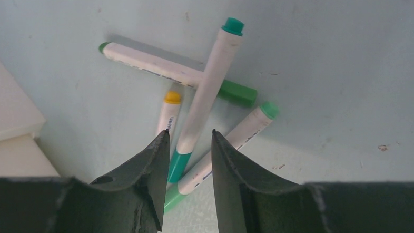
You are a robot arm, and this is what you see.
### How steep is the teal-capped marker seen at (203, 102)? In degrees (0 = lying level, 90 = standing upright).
9°

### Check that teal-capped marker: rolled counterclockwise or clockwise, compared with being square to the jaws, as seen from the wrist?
Clockwise

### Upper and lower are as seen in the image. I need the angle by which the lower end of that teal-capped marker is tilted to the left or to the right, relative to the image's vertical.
22° to the left

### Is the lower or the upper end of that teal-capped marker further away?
The lower end

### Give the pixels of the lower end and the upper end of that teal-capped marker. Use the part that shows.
(170, 182) and (237, 19)

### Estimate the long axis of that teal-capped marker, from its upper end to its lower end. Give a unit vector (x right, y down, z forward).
(-0.36, 0.82, 0.45)

